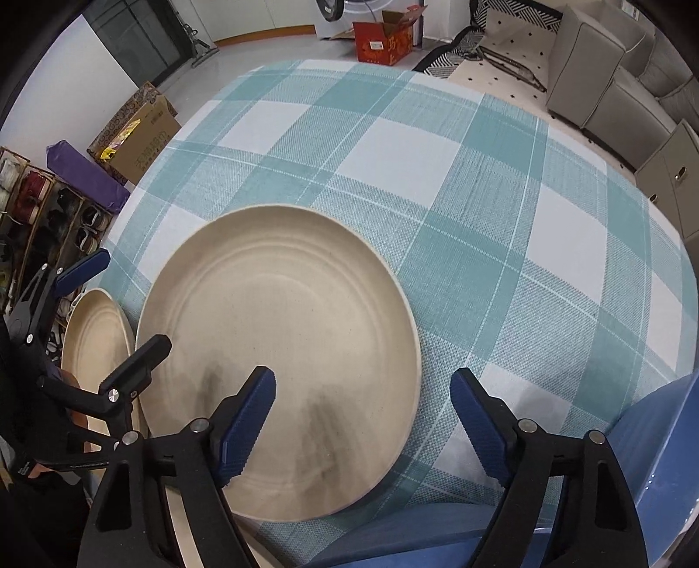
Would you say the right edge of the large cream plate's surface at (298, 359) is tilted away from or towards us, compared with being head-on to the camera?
Towards us
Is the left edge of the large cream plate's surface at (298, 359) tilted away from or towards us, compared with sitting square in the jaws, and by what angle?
Away from us by 6 degrees
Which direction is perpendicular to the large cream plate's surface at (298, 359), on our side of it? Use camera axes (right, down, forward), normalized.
(-0.15, -0.29, -0.94)
